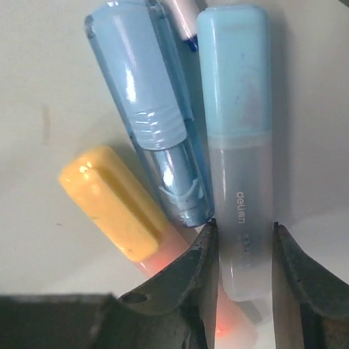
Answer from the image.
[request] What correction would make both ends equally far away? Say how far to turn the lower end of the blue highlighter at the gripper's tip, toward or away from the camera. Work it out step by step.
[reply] Ends: lower x=248, y=300; upper x=236, y=5
Axis, upper to lower (right, down, forward): [0.11, 0.92, 0.37]
Result: turn it 24 degrees toward the camera
